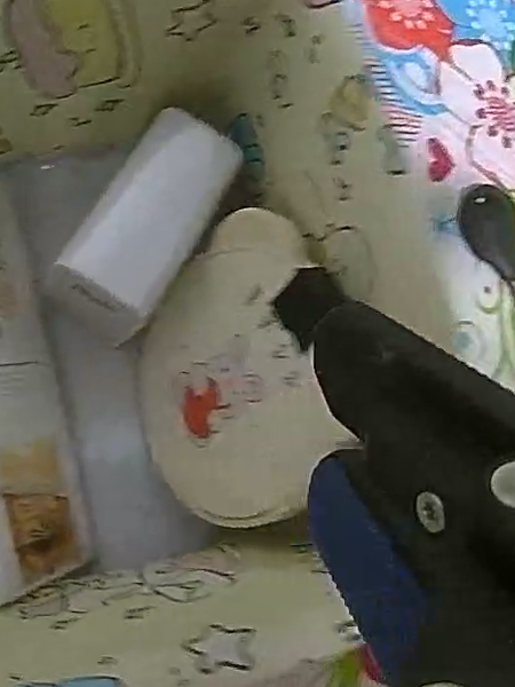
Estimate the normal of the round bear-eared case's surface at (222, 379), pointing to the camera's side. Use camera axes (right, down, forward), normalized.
(-0.64, 0.01, -0.77)
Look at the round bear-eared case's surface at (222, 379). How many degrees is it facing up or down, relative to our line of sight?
3 deg down
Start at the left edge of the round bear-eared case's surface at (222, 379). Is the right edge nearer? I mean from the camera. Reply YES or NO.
YES
